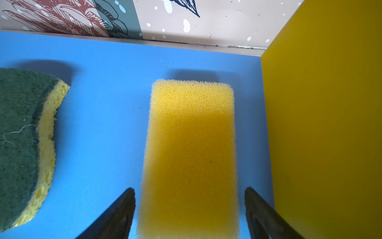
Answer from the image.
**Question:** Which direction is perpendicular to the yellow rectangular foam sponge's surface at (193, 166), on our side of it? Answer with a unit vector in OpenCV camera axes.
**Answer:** x=0.07, y=-0.25, z=-0.96

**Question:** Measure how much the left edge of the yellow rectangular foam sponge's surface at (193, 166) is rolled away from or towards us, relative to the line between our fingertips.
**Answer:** towards by 3°

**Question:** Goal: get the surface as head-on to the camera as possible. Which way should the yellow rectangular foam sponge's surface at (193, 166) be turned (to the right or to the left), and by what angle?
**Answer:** turn it left by 5°

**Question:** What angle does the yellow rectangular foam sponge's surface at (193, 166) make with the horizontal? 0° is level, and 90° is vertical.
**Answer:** 0°

